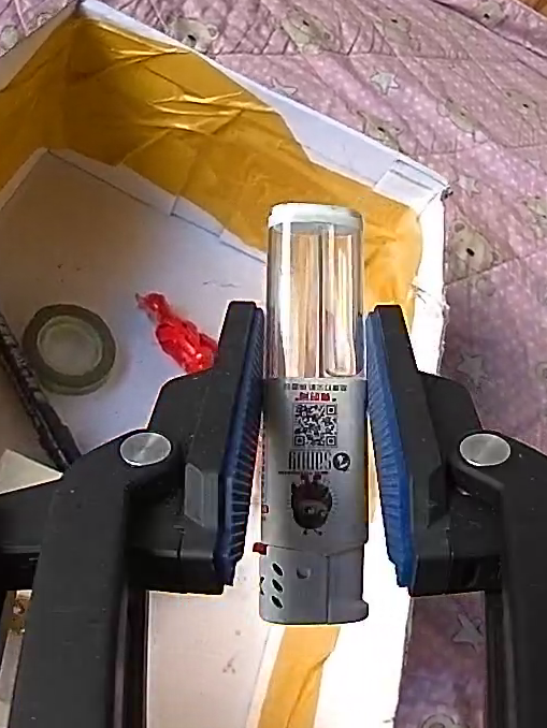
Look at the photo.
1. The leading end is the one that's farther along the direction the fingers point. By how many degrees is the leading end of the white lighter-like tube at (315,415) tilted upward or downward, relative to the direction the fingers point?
Up by 47 deg.
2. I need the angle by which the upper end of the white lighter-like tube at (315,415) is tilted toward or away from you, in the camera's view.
Away by 6 deg.
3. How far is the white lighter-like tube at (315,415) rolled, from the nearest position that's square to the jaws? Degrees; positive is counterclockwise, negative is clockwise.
0
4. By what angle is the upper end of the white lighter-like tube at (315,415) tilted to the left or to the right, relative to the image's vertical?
0 deg.
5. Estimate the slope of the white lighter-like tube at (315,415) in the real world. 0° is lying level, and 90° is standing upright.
15 deg.
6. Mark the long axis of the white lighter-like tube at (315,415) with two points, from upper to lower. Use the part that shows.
(315,204) and (315,624)
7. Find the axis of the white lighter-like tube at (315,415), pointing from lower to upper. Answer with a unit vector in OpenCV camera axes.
[0.02, -0.99, 0.17]
